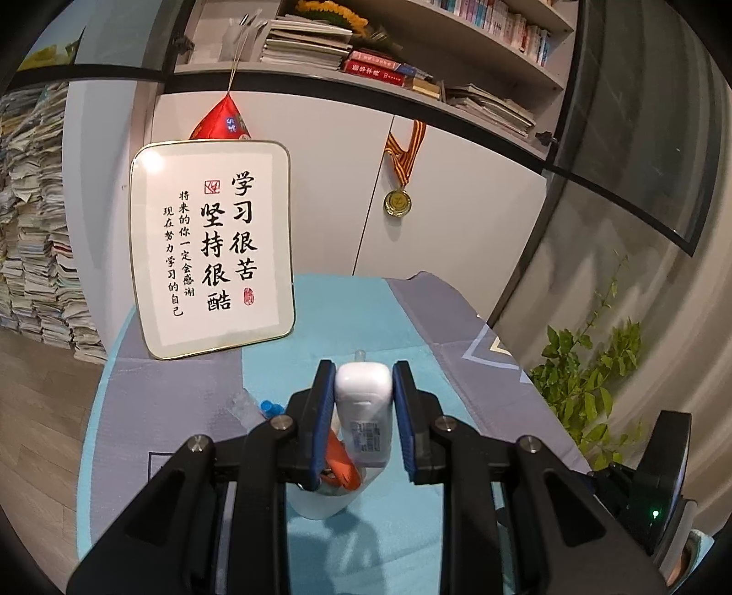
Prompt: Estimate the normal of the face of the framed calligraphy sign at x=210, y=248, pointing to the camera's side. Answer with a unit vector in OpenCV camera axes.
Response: x=0.58, y=0.17, z=-0.80

